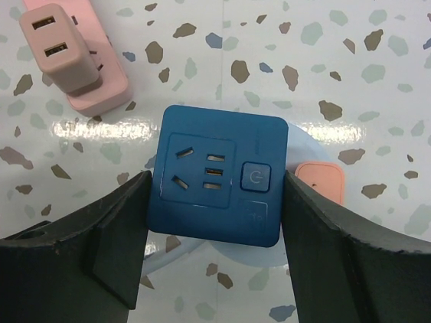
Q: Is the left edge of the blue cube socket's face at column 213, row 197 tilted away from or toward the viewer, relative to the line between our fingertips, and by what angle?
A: 0°.
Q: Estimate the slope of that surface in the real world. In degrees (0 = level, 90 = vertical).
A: 1°.
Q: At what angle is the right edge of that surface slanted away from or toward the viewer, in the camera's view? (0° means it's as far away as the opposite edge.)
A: 1° toward.
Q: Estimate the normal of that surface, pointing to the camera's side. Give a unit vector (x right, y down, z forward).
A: x=-0.01, y=-0.04, z=-1.00
